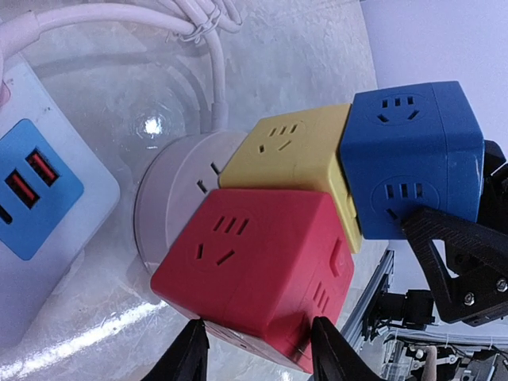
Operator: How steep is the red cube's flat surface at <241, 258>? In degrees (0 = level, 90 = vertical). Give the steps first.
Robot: Normal (right, down, forward): x=-0.40, y=-0.69, z=-0.60
Up: x=0.79, y=0.00, z=-0.61
Result: 87 degrees.
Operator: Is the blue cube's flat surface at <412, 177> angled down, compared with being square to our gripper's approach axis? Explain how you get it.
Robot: Normal (right, down, forward): x=-0.40, y=0.62, z=-0.68
Fingers: x=0.00, y=-0.44, z=0.90
Result: Yes.
